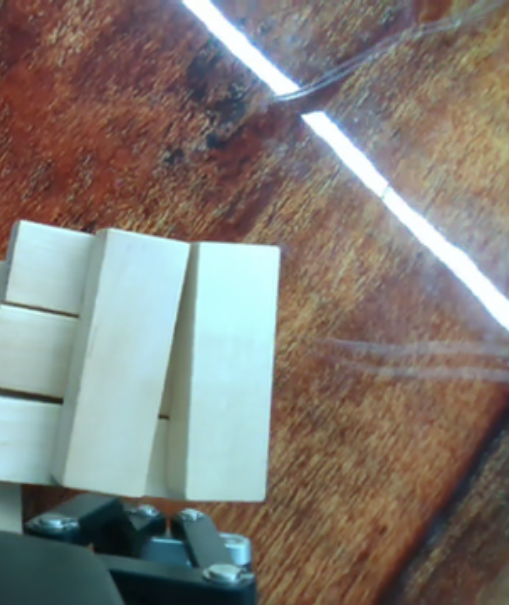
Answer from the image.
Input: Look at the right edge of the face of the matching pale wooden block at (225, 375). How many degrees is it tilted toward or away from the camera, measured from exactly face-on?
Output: away by 24°
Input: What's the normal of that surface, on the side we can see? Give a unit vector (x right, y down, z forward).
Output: x=0.44, y=0.03, z=-0.90
